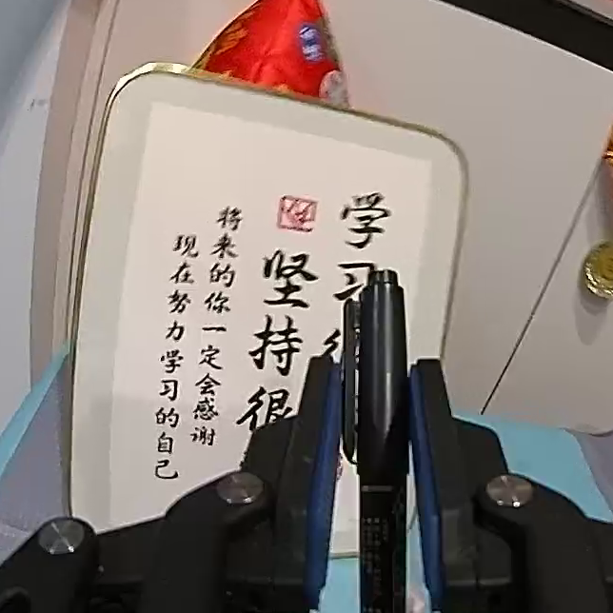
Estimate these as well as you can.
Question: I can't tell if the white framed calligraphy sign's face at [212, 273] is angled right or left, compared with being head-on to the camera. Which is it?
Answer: right

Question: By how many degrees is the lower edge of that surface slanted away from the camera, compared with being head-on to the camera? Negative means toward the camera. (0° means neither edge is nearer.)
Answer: 5

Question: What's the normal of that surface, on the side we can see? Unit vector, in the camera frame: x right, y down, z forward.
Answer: x=0.32, y=0.13, z=-0.94

